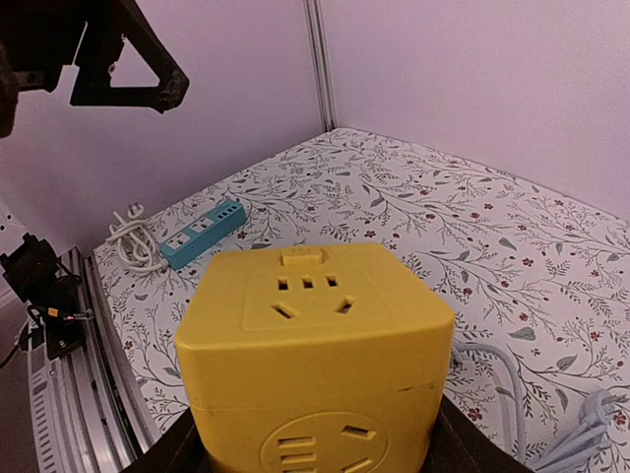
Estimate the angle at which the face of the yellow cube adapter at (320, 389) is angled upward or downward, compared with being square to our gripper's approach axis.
11 degrees upward

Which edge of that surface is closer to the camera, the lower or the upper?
the upper edge

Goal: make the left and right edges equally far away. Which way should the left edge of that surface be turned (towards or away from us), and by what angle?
turn it 11 degrees away from us

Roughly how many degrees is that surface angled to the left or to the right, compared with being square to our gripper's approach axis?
8 degrees to the right

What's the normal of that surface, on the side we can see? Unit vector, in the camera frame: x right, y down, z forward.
[0.13, 0.23, -0.96]

